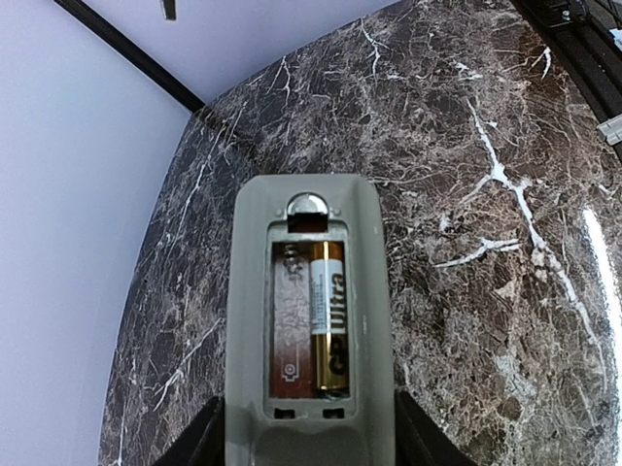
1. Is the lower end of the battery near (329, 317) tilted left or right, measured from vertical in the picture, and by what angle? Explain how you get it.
Ends: lower (331, 392); upper (326, 242)
Result: right by 2°
